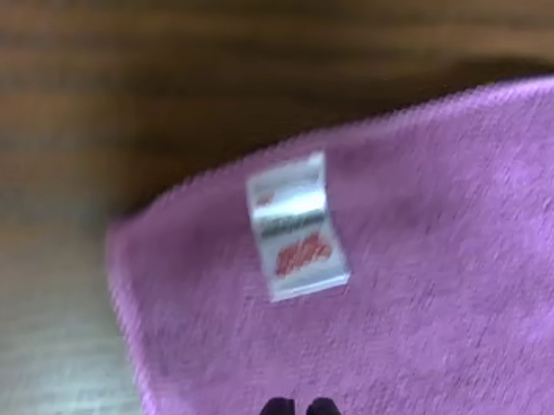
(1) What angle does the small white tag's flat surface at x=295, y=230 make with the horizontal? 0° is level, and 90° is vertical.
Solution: 1°.
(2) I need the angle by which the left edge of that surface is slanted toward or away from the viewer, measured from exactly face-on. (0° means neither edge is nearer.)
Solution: Toward the viewer by 11°.
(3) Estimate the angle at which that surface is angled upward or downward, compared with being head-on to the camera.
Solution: Downward by 7°.
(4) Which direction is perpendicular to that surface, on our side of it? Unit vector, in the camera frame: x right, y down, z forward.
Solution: [0.15, 0.07, -0.99]
